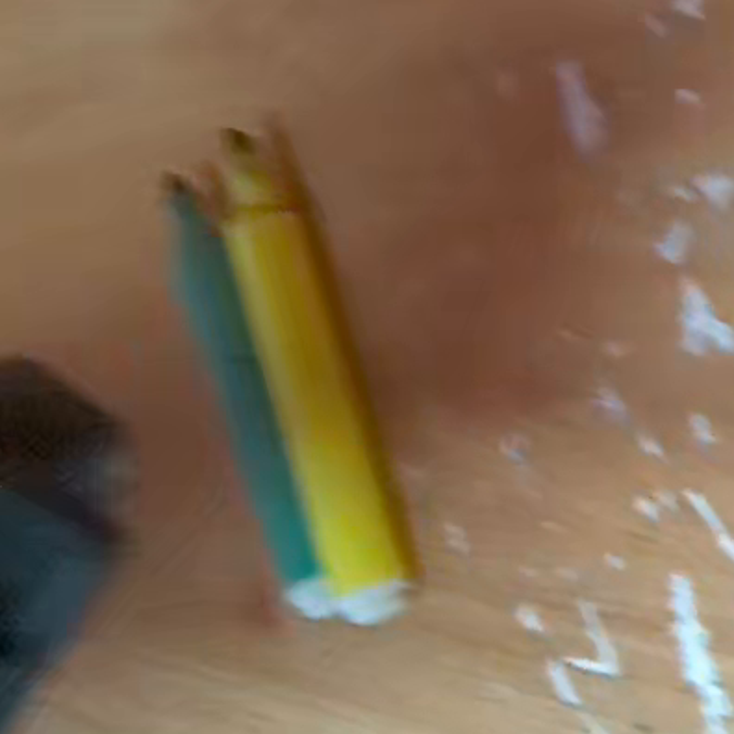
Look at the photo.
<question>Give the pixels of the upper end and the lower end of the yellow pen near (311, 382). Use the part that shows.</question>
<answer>(238, 131) and (381, 621)</answer>
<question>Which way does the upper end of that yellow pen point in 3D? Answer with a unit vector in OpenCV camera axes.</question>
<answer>[-0.24, -0.88, 0.40]</answer>
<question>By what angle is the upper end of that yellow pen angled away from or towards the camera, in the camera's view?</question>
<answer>Away by 24 degrees</answer>
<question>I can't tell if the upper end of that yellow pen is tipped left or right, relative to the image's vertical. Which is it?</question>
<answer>Left</answer>
